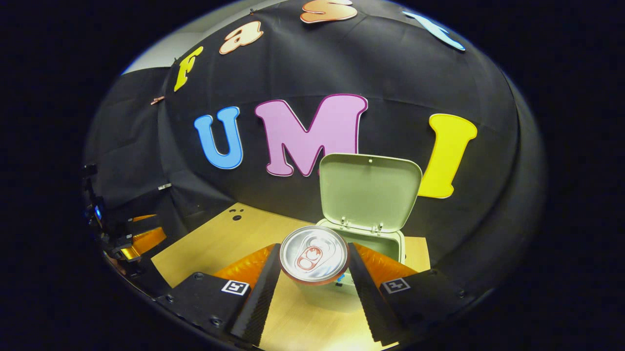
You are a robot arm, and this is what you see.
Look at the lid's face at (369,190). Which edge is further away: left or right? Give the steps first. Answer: Normal (right, down, forward): (-0.45, 0.43, -0.78)
Result: Left
